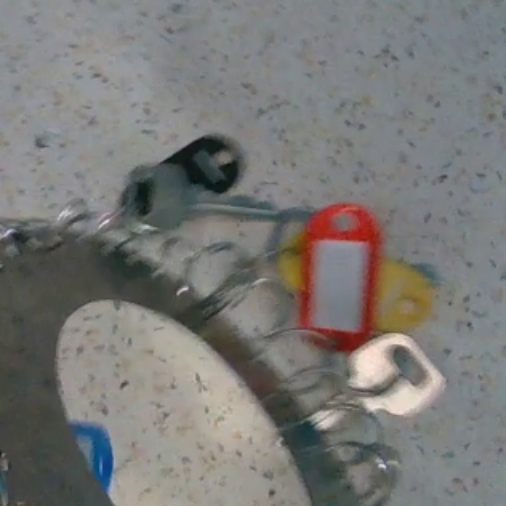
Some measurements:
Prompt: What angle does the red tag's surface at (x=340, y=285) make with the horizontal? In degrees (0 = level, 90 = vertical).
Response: 5°

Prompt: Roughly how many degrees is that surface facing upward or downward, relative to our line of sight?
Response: up by 6°

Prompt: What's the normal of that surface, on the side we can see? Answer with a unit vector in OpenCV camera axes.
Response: x=0.03, y=-0.16, z=-0.99

